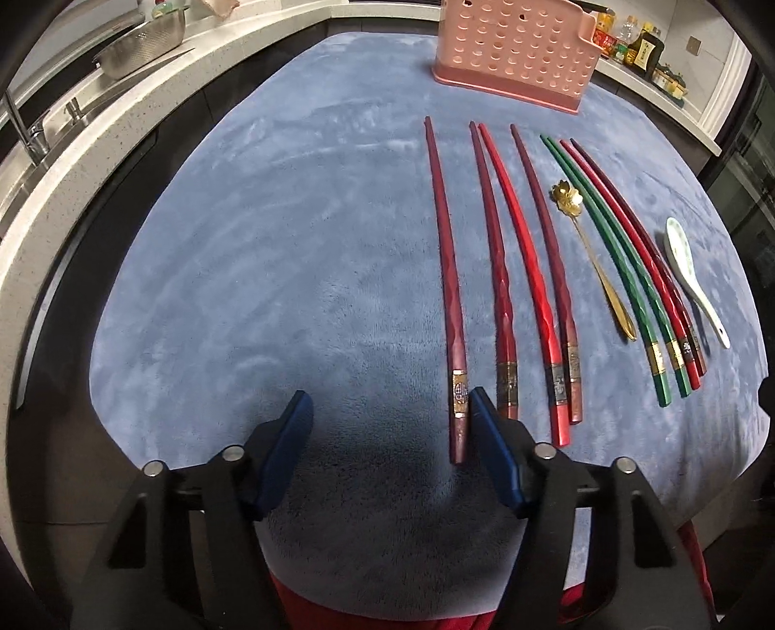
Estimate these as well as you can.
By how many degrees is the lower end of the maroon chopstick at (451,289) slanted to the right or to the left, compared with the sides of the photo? 6° right
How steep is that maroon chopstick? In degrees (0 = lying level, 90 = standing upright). 0°
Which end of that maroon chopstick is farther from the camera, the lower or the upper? upper
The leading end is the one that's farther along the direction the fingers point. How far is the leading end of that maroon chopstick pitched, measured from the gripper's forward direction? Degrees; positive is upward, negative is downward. 51
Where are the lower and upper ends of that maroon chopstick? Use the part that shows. (460,464) and (426,116)
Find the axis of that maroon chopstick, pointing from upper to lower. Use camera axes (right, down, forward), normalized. x=-0.01, y=0.91, z=-0.40
